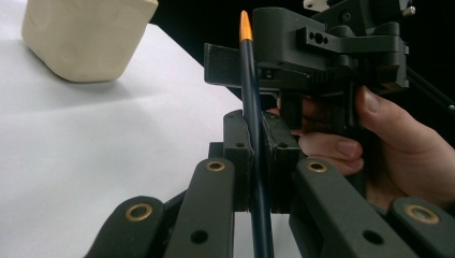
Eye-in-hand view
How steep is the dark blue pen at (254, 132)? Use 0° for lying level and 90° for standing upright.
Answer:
27 degrees
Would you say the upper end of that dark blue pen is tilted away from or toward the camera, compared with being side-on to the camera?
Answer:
away
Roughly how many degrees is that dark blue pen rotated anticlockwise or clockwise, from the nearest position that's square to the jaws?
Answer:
anticlockwise by 3 degrees
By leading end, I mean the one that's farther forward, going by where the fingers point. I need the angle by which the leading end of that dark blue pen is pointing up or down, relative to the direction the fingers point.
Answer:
up by 52 degrees
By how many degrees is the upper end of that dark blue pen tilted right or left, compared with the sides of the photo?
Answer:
left by 5 degrees
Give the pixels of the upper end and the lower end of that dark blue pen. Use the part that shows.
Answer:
(243, 10) and (266, 257)
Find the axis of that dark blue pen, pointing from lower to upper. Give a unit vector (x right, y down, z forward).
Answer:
(-0.05, -0.93, 0.36)
